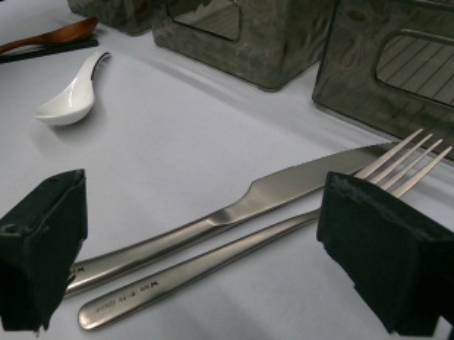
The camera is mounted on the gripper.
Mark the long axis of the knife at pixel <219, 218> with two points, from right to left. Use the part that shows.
<386, 139> and <63, 292>
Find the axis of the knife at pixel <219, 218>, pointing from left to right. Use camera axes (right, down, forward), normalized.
x=0.86, y=-0.39, z=0.33
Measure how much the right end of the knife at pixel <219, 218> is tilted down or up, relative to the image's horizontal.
25 deg up.
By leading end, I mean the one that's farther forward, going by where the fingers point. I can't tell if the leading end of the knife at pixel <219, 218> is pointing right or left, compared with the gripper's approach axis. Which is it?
Right.
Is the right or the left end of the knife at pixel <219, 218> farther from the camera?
Right.
